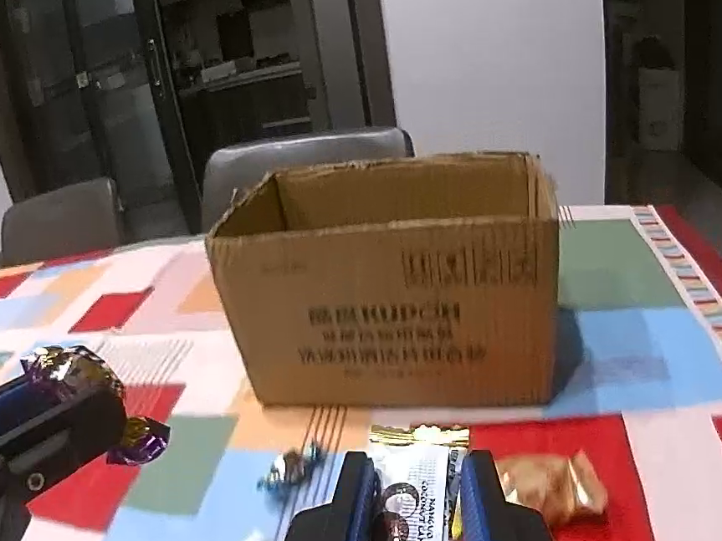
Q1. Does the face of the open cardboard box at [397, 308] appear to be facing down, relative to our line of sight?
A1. Yes

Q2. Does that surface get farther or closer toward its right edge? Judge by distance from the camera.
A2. Closer

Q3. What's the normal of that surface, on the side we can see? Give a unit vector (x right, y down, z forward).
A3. [-0.21, 0.50, -0.84]

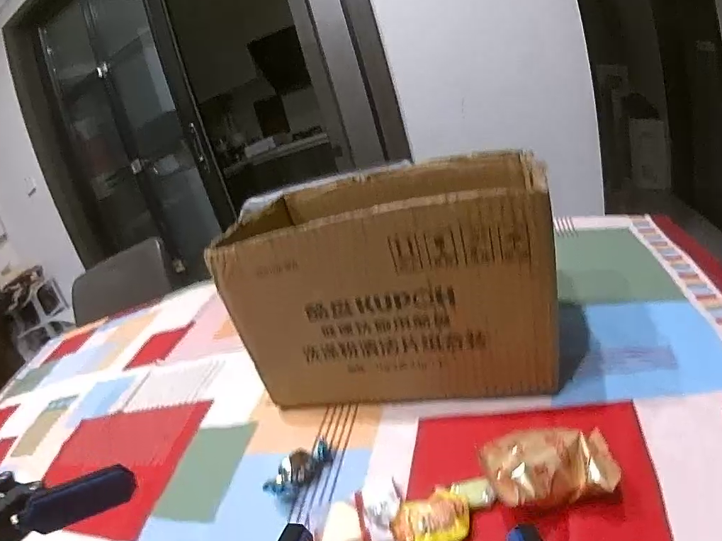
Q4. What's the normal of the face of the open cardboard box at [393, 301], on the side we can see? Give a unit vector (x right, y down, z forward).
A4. [-0.26, 0.44, -0.86]

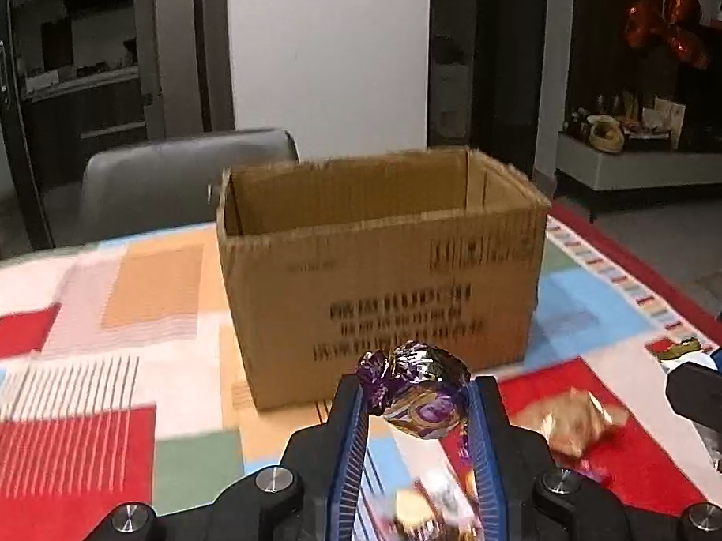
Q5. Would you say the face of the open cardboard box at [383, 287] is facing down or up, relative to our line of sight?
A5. Down

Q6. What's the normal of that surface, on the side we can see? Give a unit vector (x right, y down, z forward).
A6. [0.19, 0.50, -0.84]

